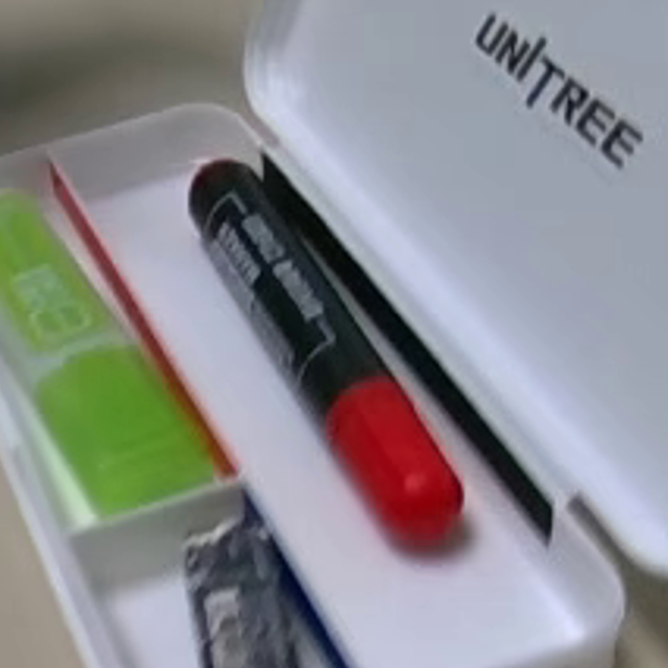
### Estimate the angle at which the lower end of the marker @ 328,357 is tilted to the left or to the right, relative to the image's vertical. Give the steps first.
Ends: lower 446,540; upper 204,167
Result: to the right by 33°

